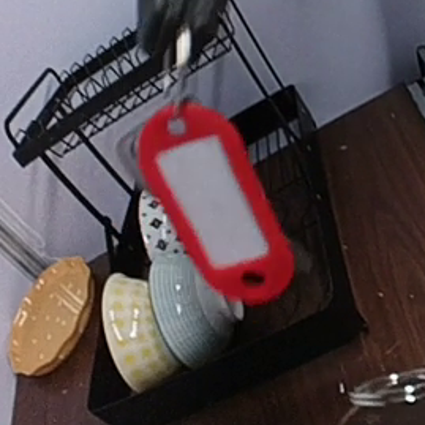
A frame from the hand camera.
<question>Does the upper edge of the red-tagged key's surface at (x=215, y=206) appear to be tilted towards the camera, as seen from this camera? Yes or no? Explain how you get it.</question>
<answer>Normal (right, down, forward): x=0.00, y=0.60, z=-0.80
Result: yes</answer>
